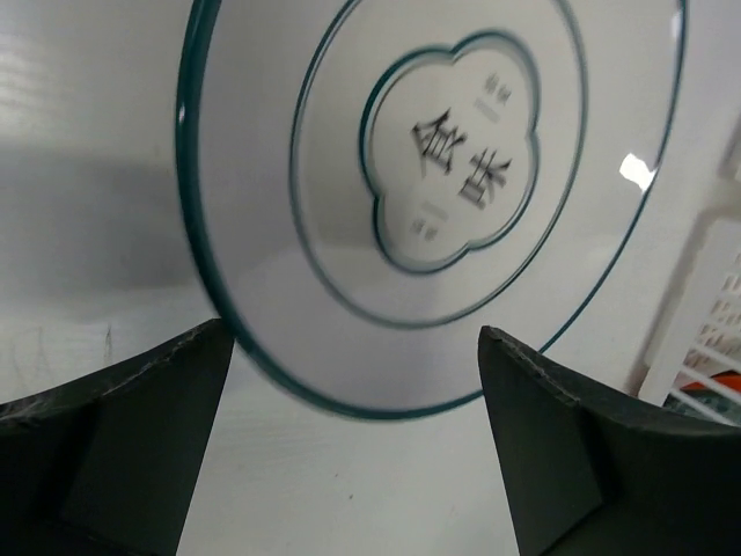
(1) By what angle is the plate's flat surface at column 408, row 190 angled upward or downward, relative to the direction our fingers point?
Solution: Up by 24°
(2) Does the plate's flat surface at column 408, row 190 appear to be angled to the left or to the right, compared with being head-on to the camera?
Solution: Right
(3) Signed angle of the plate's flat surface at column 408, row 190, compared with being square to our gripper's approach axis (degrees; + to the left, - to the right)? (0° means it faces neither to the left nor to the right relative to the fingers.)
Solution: -32
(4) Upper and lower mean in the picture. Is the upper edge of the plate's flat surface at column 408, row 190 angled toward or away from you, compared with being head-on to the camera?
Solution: Toward
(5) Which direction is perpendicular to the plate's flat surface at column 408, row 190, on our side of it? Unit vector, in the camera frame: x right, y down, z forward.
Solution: (0.48, 0.39, -0.78)
